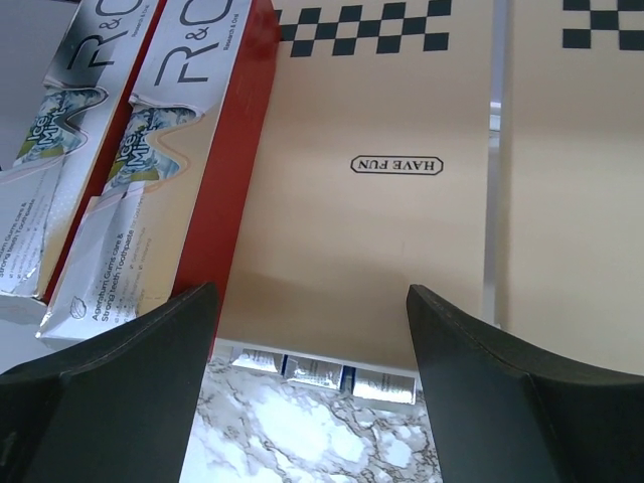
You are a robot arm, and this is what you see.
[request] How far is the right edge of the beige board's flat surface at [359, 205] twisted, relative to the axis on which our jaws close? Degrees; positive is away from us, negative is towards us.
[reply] -11
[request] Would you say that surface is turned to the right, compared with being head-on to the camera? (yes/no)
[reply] no
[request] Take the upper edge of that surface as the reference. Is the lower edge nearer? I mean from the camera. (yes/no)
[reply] yes
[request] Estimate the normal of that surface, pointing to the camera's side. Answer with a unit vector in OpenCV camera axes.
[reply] (-0.21, -0.40, -0.89)
